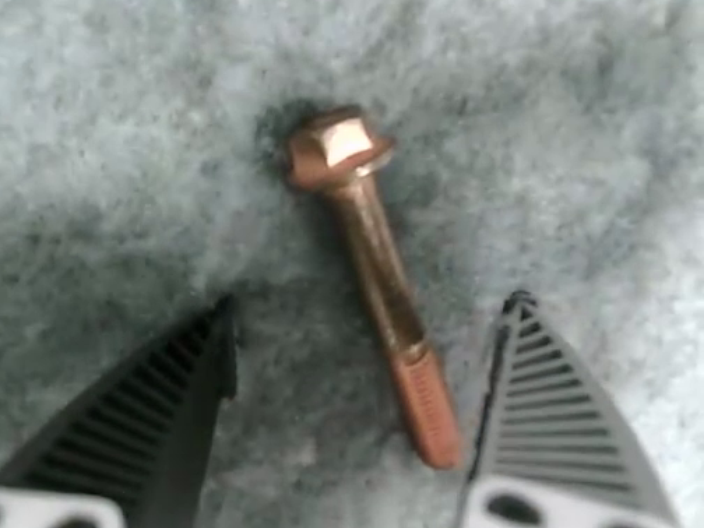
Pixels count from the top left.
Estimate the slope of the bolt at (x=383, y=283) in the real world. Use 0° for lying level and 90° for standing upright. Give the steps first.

Ends: lower (x=450, y=468); upper (x=322, y=114)
Axis, upper to lower (right, down, forward): [0.31, 0.86, 0.41]
Up: [0.35, 0.21, -0.91]
Result: 5°

